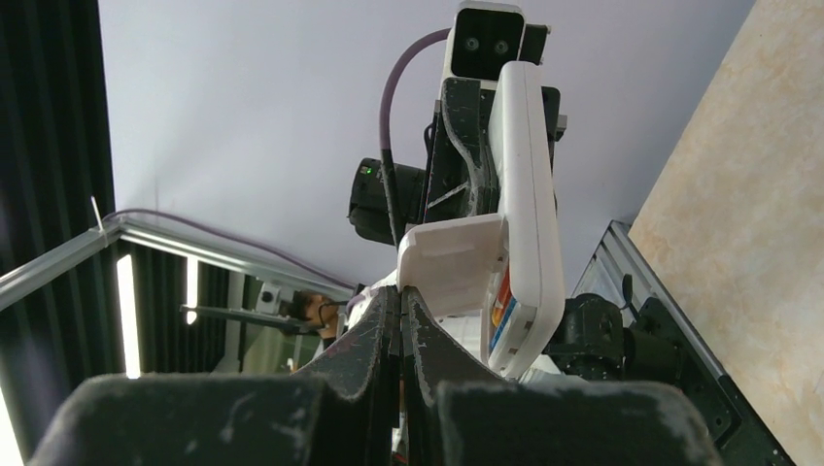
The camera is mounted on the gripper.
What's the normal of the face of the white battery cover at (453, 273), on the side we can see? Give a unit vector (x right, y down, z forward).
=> (0.10, 0.60, -0.80)
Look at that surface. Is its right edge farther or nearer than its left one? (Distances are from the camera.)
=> Farther
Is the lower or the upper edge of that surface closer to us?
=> The upper edge
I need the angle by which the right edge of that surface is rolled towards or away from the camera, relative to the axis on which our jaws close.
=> Away from the camera by 6 degrees
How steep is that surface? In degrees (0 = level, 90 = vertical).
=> 76 degrees
